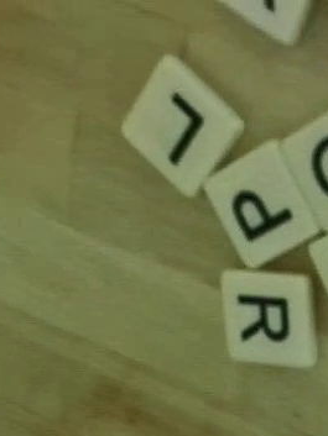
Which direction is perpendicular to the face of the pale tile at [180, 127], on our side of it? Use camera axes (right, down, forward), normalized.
[-0.57, 0.15, -0.81]
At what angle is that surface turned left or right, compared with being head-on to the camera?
Left by 34°.
